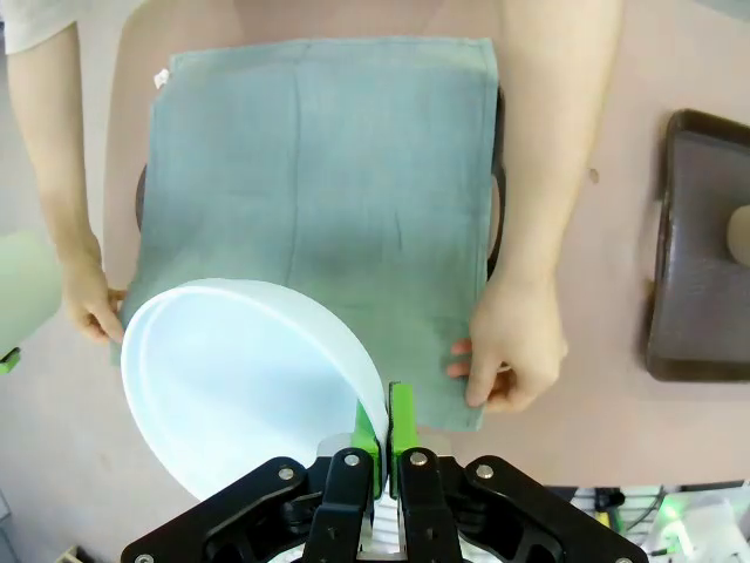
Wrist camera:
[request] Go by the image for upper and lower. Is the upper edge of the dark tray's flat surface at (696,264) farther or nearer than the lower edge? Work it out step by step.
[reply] Normal (right, down, forward): x=-0.29, y=0.17, z=-0.94
Result: nearer
